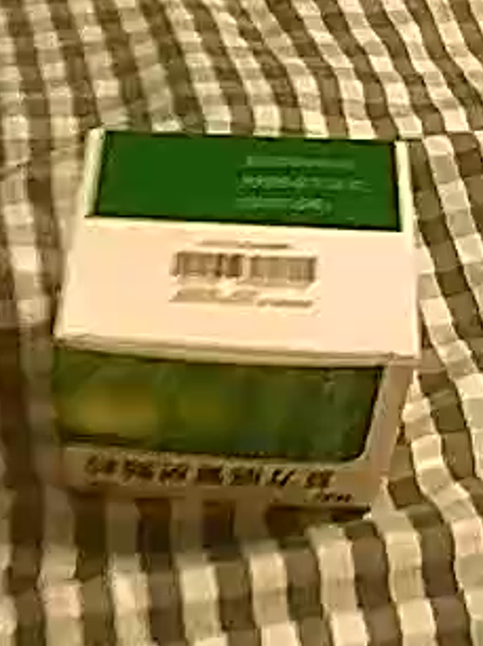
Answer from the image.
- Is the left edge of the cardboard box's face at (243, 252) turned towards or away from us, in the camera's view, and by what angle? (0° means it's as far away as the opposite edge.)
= towards us by 3°
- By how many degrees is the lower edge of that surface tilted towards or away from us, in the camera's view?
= towards us by 39°
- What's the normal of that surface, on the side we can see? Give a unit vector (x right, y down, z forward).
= [0.04, -0.59, -0.81]
